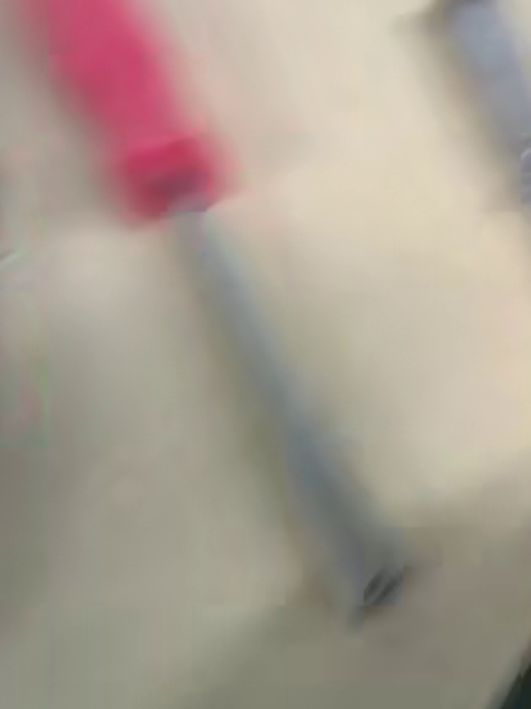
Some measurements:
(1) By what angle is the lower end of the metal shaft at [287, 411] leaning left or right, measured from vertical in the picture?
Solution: Right by 26°.
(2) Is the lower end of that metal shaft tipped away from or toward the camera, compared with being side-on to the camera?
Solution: Toward.
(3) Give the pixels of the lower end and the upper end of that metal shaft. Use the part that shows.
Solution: [383, 605] and [185, 204]
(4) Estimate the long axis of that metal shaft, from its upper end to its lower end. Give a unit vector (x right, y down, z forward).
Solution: [0.33, 0.73, -0.60]
